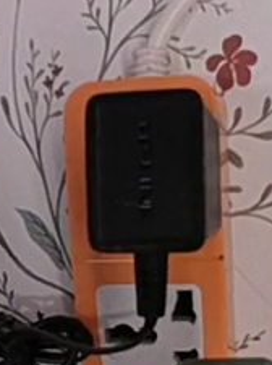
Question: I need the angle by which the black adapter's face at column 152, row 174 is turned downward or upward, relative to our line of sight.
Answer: 1 deg down

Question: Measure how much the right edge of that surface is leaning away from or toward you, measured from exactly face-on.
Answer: 9 deg toward

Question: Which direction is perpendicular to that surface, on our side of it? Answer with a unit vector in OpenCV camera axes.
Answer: x=-0.18, y=0.03, z=-0.98

